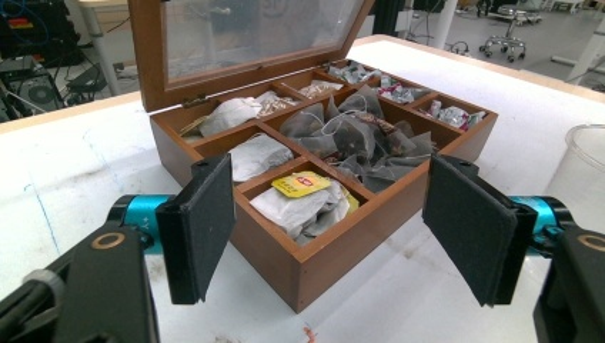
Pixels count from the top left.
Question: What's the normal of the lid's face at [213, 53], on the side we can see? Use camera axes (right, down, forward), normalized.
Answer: (0.64, 0.68, -0.34)

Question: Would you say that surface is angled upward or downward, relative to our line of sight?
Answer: Downward

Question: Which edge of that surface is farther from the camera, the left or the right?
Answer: The right edge

